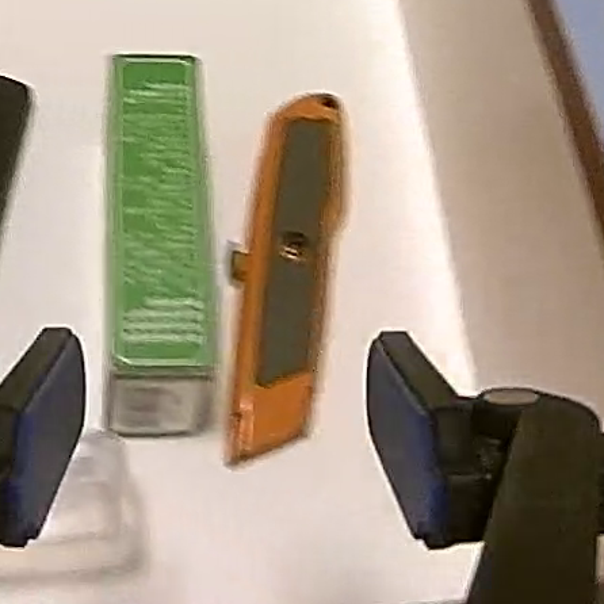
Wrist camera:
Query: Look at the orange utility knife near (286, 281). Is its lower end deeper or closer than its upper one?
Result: Closer
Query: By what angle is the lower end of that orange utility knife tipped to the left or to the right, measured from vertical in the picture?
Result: Left by 8°
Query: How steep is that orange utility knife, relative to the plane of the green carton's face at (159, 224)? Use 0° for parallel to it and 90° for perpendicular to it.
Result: 2°
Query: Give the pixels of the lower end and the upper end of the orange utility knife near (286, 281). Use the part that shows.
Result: (259, 469) and (311, 91)
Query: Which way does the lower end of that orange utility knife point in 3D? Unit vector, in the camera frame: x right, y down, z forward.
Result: x=-0.11, y=0.89, z=-0.44
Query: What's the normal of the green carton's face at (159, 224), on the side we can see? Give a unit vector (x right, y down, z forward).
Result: x=0.20, y=-0.45, z=-0.87
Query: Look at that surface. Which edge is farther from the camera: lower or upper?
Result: Upper
